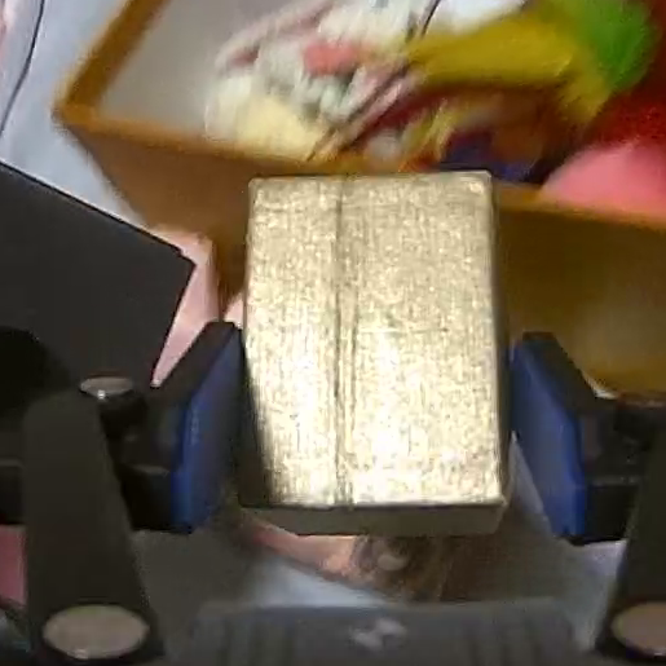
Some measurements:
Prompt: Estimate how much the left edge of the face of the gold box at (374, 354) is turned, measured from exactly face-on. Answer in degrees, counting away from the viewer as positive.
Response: 7

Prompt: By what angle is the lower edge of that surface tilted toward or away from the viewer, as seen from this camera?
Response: toward by 15°

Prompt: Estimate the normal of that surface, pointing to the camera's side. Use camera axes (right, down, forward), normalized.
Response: (-0.15, -0.28, -0.95)

